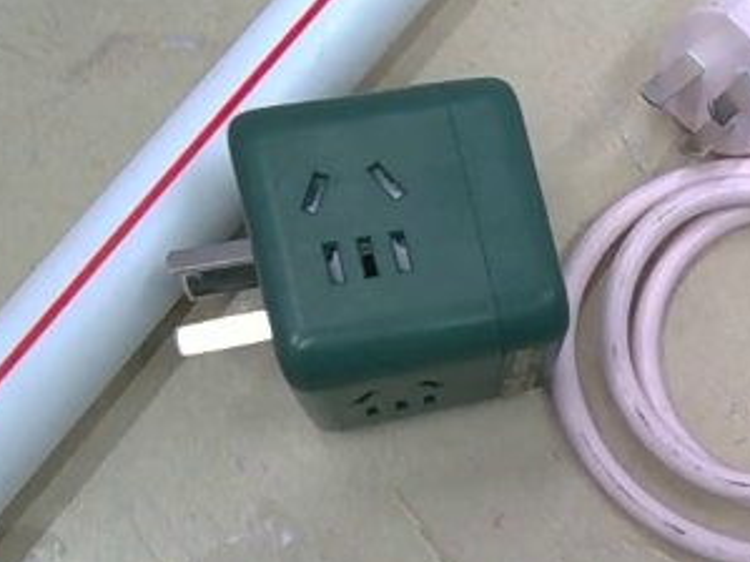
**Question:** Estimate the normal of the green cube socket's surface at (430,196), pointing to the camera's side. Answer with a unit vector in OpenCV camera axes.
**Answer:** [-0.04, -0.35, -0.94]

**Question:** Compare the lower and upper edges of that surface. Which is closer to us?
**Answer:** Lower

